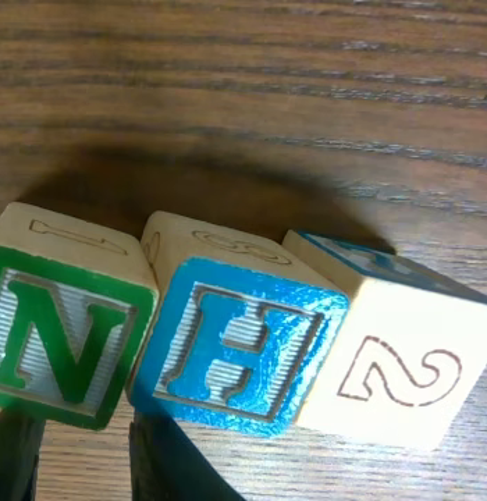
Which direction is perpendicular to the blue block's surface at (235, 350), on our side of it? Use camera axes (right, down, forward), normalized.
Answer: x=0.32, y=0.27, z=-0.91
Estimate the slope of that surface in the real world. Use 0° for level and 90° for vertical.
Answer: 3°
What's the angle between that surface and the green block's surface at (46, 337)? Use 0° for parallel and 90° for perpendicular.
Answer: 2°
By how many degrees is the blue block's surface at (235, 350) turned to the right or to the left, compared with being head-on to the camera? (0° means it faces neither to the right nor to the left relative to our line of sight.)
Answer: To the right by 19°
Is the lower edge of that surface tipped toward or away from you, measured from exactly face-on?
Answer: Away from me
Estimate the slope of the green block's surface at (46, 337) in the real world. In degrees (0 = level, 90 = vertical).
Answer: 1°
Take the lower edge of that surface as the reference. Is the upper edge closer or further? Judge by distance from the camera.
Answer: Closer
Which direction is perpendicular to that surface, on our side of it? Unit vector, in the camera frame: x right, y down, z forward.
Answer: x=0.31, y=0.30, z=-0.90
